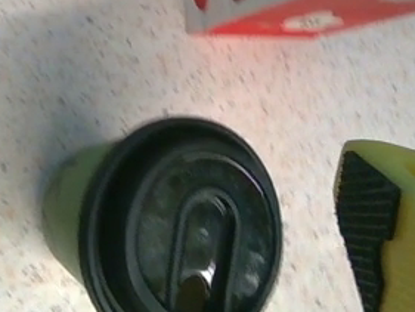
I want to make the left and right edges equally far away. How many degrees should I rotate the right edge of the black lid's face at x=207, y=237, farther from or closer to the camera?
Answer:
turn it closer to the camera by 34°
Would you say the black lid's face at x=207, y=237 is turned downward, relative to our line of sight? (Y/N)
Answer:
Y
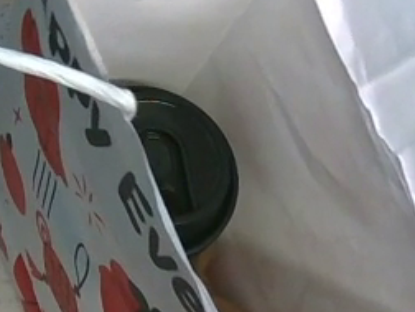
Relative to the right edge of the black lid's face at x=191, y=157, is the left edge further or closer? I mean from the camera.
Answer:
closer
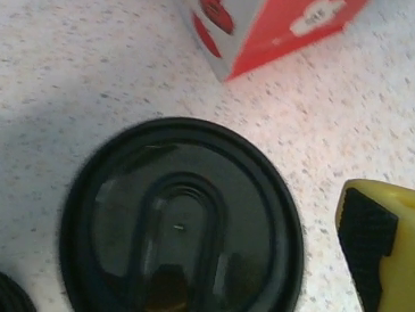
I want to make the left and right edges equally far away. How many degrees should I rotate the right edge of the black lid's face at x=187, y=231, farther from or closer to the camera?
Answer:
turn it closer to the camera by 11°
